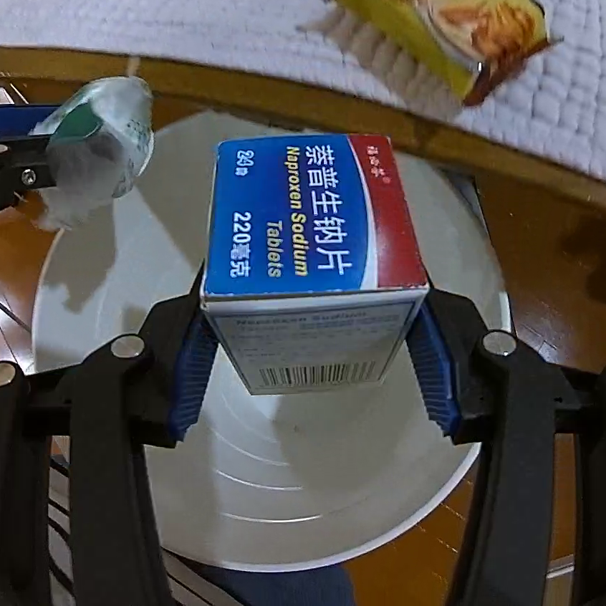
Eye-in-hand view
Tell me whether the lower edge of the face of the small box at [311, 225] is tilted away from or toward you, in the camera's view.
toward

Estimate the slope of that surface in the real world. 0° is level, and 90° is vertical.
16 degrees

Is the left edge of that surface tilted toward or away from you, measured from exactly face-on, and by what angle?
2 degrees toward

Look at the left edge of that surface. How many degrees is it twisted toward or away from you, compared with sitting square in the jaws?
2 degrees toward

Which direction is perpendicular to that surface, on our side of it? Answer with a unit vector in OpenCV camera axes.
(0.02, -0.43, -0.90)

